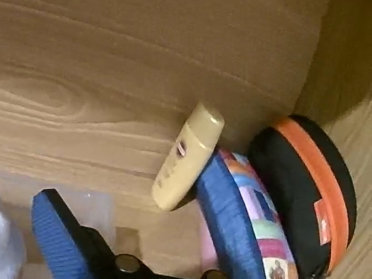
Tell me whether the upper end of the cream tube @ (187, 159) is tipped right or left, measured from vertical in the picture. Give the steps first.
Ends: upper (213, 108); lower (158, 207)
Result: Right
